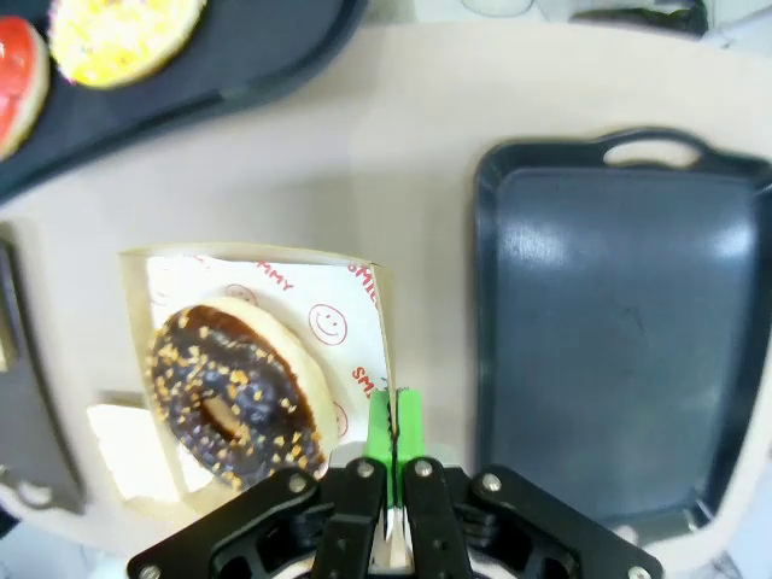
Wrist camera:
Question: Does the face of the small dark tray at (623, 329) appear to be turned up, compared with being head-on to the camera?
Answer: Nope.

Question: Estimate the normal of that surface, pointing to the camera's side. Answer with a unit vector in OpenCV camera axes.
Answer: (-0.08, 0.24, -0.97)

